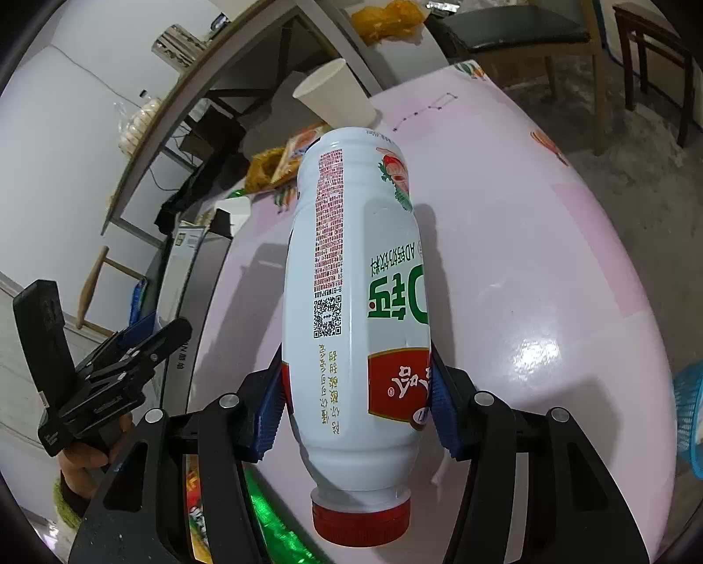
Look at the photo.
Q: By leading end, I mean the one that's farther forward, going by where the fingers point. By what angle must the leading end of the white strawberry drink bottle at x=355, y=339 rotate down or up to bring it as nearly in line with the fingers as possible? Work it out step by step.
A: Ends: upper x=350, y=126; lower x=363, y=547
Axis, lower to upper (right, down, forward): [-0.02, -0.96, 0.27]
Fingers: [0.03, -0.25, 0.97]
Result: turn it 60° down
